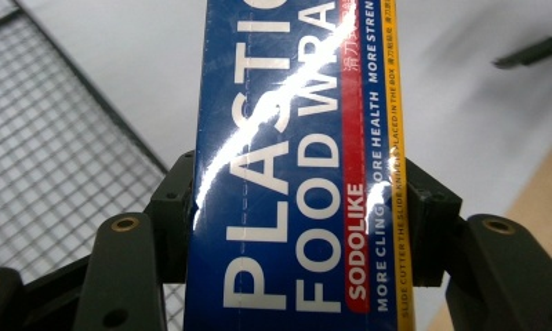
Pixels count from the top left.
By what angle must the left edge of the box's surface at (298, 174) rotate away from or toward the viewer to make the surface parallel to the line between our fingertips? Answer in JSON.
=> {"turn": "toward", "degrees": 2}
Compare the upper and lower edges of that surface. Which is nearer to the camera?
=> the lower edge
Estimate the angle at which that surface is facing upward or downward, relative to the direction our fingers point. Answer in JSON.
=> {"direction": "up", "degrees": 30}
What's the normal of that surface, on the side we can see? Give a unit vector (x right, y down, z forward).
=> (0.01, -0.22, -0.98)
